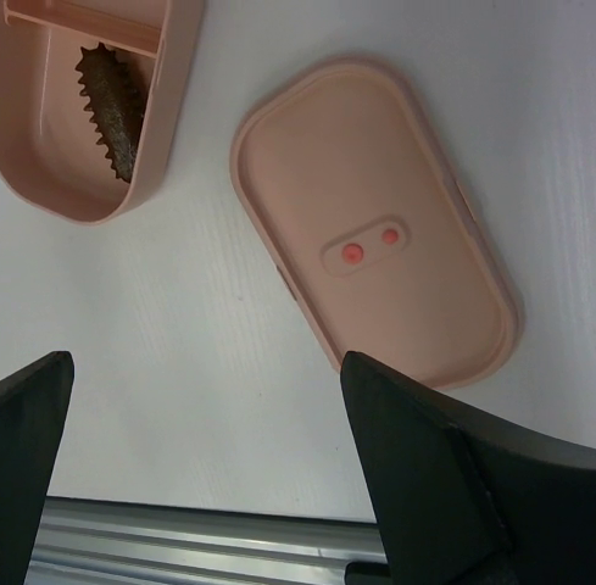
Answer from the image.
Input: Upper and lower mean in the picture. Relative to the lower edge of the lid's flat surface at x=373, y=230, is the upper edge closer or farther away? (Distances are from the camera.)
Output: Closer
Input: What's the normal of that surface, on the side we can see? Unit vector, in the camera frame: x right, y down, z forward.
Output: (-0.22, 0.35, -0.91)
